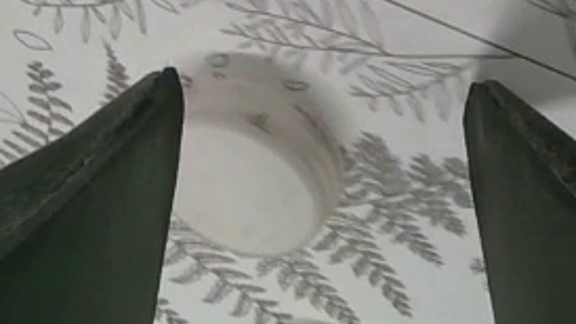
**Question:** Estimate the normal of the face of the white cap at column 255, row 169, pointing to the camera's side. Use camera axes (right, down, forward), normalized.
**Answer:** (-0.41, 0.60, -0.68)

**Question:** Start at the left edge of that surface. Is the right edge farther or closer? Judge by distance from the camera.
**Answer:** closer

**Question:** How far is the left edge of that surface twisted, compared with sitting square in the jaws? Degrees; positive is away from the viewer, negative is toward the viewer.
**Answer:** 22

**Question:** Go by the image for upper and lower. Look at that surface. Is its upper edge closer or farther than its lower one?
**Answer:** closer

